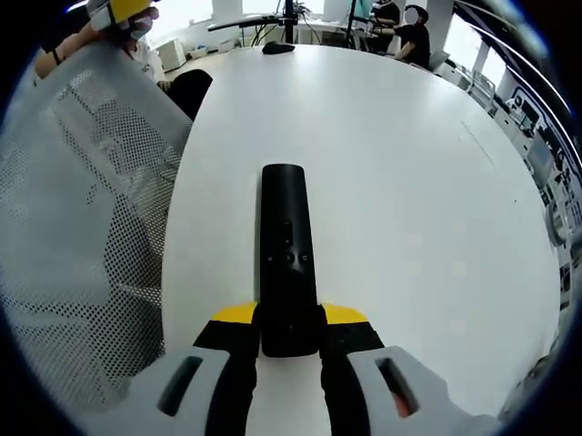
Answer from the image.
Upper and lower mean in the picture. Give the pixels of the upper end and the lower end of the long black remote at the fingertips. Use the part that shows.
(282, 164) and (290, 356)
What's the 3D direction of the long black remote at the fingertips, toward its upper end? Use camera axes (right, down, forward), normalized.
(-0.05, -0.90, 0.44)
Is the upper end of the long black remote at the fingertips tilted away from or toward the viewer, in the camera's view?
away
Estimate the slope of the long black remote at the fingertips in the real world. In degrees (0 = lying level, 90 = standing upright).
1°
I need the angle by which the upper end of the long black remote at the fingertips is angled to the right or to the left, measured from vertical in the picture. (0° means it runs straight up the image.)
left by 2°
